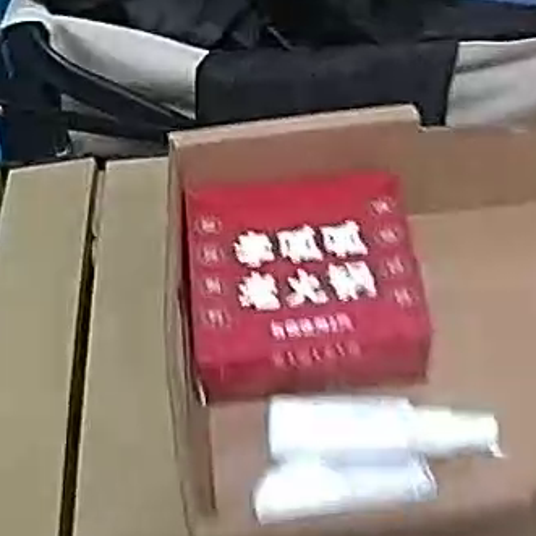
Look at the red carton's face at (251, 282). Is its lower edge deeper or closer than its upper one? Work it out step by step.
Normal (right, down, forward): [-0.05, -0.65, -0.76]
Result: Closer
